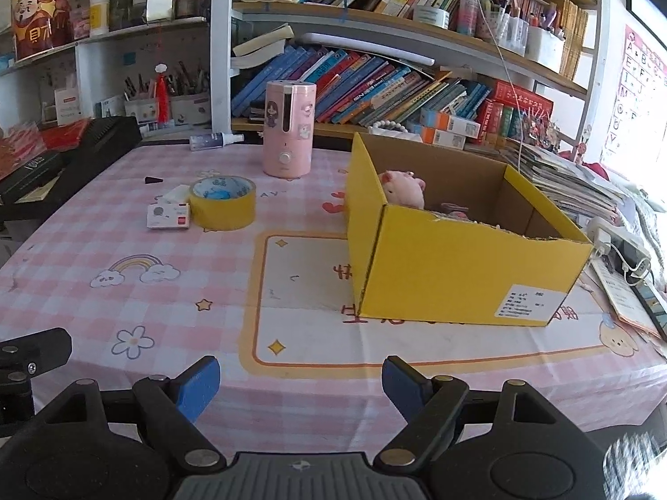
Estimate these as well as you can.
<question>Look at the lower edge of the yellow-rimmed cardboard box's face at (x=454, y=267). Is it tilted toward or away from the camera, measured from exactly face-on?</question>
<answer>Away.</answer>
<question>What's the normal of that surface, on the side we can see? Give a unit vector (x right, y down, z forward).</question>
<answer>x=0.03, y=0.58, z=-0.82</answer>
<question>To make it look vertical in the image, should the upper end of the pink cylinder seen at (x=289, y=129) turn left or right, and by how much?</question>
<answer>Turn it 2 degrees left.</answer>
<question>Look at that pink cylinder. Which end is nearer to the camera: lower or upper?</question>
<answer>Upper.</answer>
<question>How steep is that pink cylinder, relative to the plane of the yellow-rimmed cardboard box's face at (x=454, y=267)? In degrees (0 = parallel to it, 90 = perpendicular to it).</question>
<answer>1 degree.</answer>
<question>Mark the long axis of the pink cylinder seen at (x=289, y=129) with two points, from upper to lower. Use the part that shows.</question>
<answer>(x=291, y=80) and (x=288, y=178)</answer>
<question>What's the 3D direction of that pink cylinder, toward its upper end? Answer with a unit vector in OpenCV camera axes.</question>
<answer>x=0.10, y=-0.82, z=-0.56</answer>
